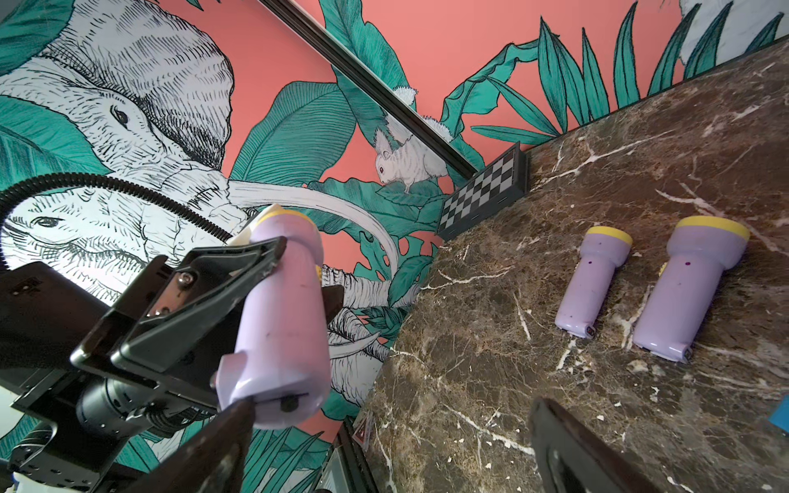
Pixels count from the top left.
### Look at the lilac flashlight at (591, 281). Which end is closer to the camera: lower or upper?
lower

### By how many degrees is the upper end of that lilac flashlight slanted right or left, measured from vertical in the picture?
23° right

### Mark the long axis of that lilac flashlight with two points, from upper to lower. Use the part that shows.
(614, 228) and (569, 332)

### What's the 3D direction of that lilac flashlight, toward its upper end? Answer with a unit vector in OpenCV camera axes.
[0.45, -0.89, 0.09]

